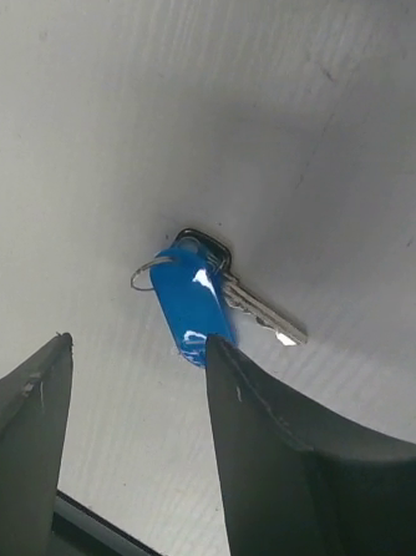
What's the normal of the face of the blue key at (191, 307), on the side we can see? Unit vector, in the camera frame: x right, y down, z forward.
x=-0.27, y=0.48, z=-0.84
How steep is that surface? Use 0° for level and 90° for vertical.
5°
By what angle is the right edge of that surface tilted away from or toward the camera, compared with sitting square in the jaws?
Toward by 22°
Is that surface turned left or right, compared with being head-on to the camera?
Left
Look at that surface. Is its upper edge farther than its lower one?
No
